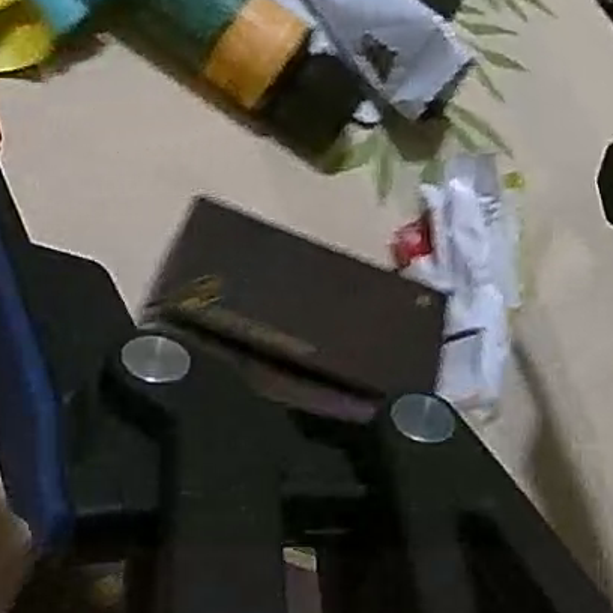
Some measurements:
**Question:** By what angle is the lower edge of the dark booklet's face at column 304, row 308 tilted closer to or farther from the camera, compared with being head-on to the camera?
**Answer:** 30° closer to the camera

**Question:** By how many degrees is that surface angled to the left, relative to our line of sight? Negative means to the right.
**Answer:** -29

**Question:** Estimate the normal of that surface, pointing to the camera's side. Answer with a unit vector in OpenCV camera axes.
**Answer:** x=0.43, y=-0.45, z=-0.78

